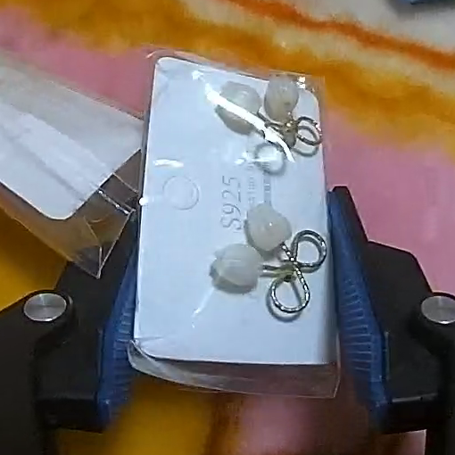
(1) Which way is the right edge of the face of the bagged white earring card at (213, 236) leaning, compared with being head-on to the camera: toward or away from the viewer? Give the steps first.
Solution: Normal (right, down, forward): x=0.16, y=-0.26, z=-0.95
Result: away
